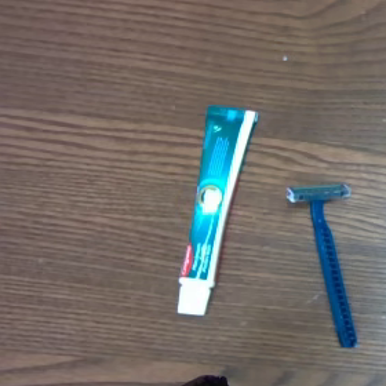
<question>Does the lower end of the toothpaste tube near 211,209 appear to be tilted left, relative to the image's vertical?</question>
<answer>Yep.</answer>
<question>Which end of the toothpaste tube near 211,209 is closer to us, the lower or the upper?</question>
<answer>The lower end.</answer>
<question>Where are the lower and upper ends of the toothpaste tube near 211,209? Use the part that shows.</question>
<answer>189,314 and 234,105</answer>
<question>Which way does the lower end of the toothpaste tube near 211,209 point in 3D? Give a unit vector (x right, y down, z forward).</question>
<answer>(-0.21, 0.95, -0.24)</answer>
